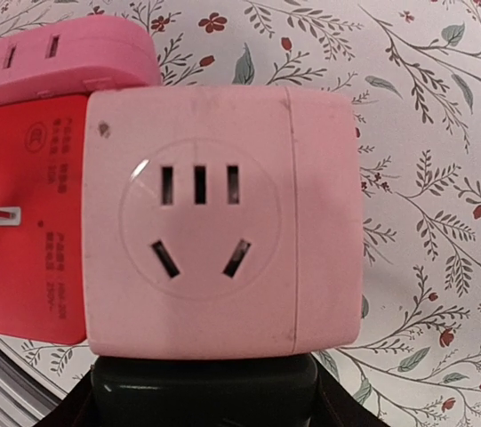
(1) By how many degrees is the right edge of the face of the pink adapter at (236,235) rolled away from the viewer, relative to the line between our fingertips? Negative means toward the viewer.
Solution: 0
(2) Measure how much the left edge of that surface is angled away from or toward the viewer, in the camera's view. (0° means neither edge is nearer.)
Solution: 7 deg toward
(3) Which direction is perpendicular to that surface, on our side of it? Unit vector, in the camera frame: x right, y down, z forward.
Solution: [0.13, -0.06, -0.99]
